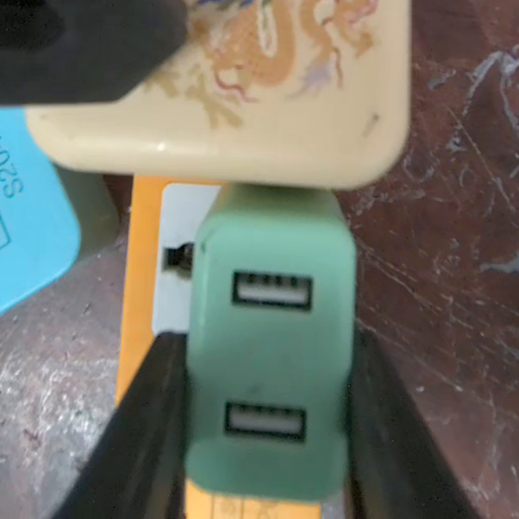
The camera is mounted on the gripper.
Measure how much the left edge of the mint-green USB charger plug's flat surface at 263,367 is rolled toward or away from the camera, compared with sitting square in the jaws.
2 deg away.

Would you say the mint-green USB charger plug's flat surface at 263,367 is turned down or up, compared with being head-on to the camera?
Down.

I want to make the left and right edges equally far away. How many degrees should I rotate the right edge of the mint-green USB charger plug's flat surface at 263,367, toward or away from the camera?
Turn it 2 deg away from the camera.

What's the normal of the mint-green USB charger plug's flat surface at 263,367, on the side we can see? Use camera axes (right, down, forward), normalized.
(-0.05, 0.26, -0.96)

